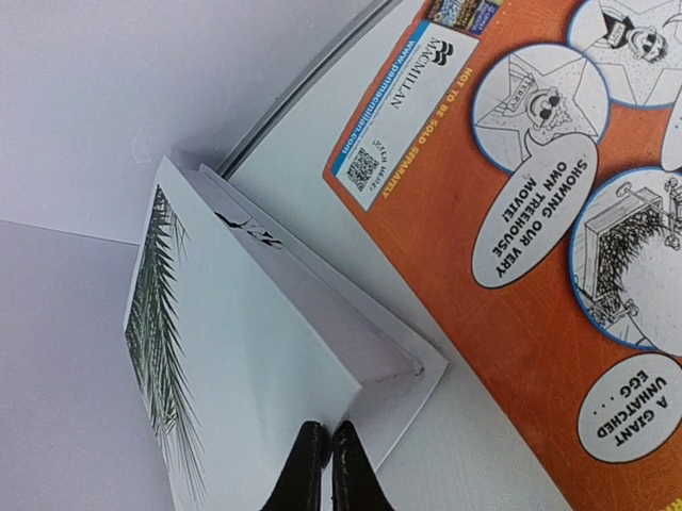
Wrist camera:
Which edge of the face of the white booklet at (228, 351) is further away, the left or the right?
left
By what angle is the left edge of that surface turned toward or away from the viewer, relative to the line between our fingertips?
47° away
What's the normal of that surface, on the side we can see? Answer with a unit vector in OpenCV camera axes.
[-0.72, -0.10, -0.69]
